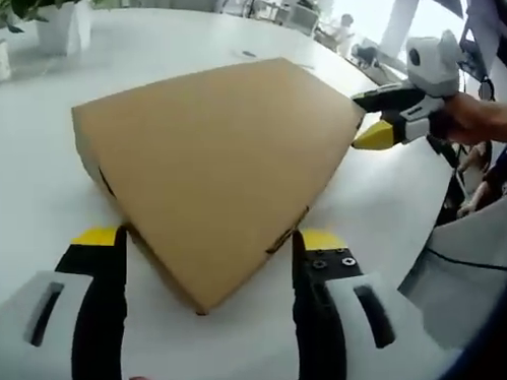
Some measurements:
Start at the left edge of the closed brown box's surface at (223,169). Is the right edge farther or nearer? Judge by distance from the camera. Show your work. Normal (right, down, forward): x=0.35, y=-0.54, z=-0.77
Result: farther
